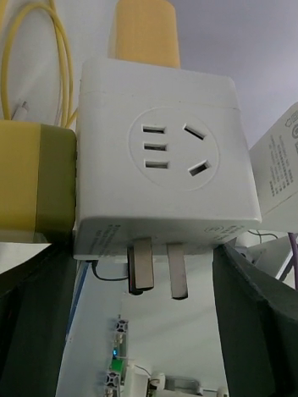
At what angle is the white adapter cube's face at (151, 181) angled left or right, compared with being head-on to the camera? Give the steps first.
Normal (right, down, forward): (0.25, -0.38, -0.89)
Result: Right by 17 deg.
